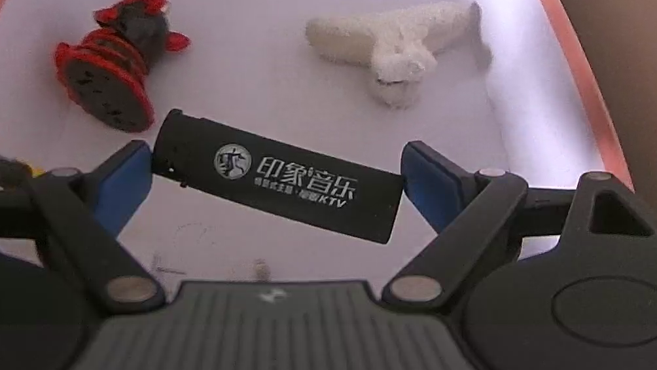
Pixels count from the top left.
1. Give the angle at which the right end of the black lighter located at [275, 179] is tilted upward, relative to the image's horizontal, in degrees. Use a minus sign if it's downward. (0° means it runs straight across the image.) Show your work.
Ends: right [397, 214]; left [155, 138]
Result: -17
